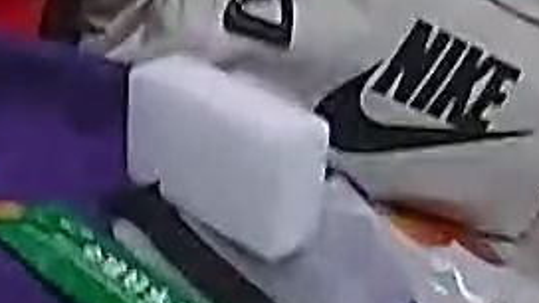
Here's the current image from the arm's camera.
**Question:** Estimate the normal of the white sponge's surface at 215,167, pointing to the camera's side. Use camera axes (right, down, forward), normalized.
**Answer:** x=-0.58, y=0.15, z=-0.80

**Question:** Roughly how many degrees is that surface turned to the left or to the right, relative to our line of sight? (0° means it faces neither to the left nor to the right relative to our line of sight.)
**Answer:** 38° left.

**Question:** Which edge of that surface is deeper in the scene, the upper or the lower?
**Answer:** Lower.

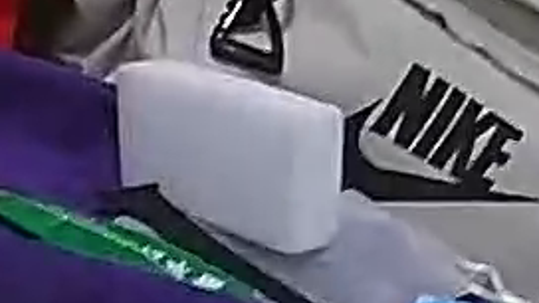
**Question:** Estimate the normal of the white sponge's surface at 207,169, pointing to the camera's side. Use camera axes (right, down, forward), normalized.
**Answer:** x=-0.52, y=0.04, z=-0.85

